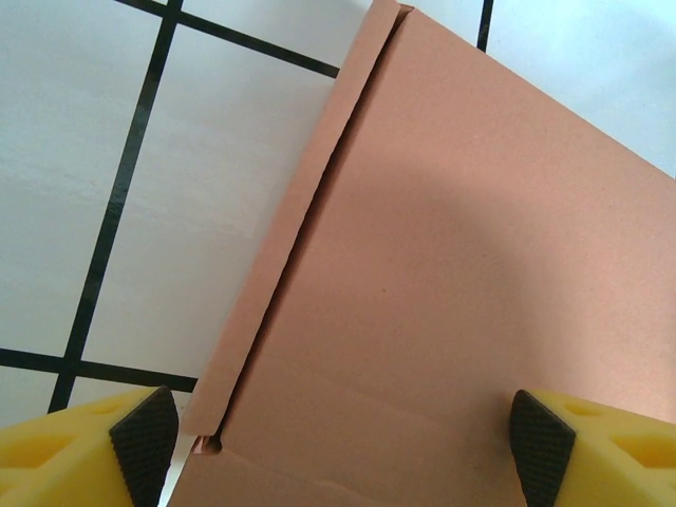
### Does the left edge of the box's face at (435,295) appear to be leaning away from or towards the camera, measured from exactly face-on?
Towards the camera

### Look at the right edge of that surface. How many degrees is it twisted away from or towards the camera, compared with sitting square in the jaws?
16° away from the camera

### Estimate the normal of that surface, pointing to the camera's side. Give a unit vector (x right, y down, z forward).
x=0.27, y=-0.05, z=-0.96

